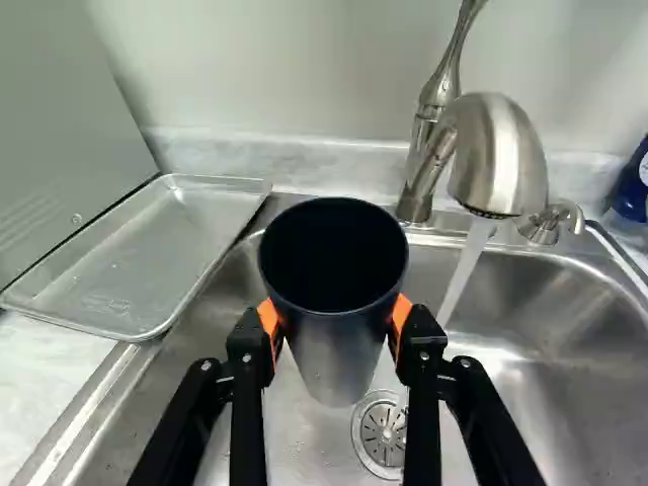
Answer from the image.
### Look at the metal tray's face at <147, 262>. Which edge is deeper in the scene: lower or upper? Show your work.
Normal (right, down, forward): (-0.03, -0.74, -0.67)
Result: the upper edge

